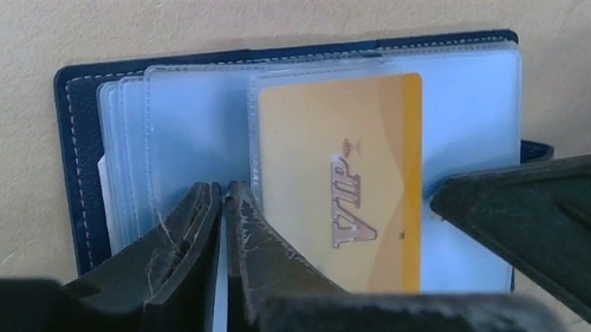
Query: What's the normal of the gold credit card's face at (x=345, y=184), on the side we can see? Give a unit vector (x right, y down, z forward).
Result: (0.33, 0.24, -0.91)
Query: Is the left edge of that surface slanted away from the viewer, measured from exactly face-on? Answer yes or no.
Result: No.
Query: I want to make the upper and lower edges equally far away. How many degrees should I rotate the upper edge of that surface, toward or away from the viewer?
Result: Turn it 17 degrees away from the viewer.
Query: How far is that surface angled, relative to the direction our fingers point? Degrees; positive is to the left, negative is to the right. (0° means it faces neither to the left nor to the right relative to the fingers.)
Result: -17
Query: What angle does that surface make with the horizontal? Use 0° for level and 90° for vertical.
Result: 6 degrees.
